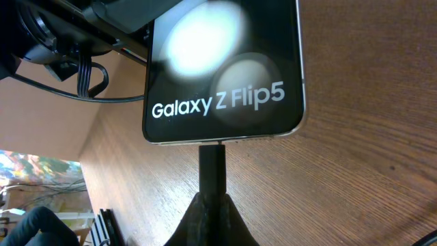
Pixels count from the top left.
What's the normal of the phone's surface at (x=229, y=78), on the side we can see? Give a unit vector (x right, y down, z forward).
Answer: x=-0.48, y=-0.14, z=-0.87
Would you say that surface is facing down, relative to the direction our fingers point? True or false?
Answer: False
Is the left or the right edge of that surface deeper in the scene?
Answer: Left
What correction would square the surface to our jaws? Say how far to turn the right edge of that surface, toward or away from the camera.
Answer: Turn it 29° away from the camera
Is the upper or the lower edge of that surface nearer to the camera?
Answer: Lower
